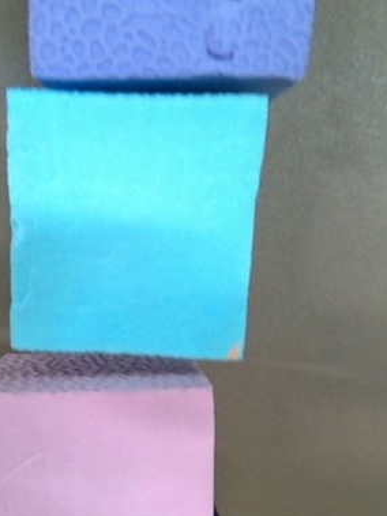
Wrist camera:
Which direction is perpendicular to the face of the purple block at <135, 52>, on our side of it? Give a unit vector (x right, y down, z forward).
[0.05, 0.10, -0.99]

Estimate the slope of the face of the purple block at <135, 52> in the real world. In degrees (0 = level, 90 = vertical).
1 degree

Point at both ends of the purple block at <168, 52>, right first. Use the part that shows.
<309, 52> and <30, 54>

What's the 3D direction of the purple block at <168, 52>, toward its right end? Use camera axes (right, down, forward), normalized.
[1.00, 0.02, 0.08]

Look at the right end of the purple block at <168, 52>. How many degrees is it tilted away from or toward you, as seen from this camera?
1 degree away from me

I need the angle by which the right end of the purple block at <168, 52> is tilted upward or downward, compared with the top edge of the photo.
0 degrees

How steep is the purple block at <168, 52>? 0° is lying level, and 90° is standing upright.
2 degrees

